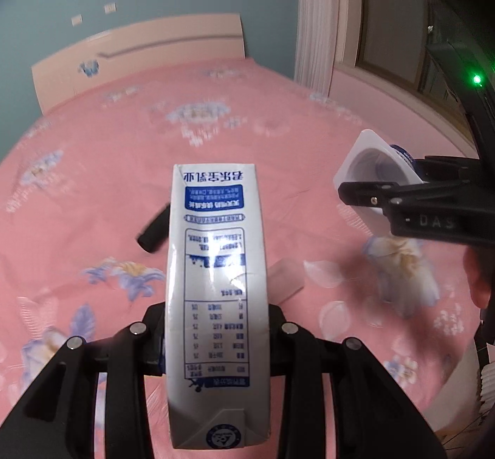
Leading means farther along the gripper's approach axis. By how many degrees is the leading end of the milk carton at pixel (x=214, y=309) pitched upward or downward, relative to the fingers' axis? up by 54°
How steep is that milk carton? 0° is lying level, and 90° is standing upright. 15°
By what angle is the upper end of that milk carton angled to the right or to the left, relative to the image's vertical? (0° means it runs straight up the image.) 0°
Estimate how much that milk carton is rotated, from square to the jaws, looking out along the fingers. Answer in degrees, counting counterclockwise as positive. 0
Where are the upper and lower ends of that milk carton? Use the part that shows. (x=214, y=163) and (x=214, y=451)
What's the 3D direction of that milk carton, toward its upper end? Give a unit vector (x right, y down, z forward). [-0.06, -0.93, 0.37]
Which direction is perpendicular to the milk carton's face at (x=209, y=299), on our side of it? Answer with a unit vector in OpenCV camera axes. [0.15, -0.37, -0.91]
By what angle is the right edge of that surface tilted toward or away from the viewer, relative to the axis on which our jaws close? 0°
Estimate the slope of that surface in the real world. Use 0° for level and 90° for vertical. 16°
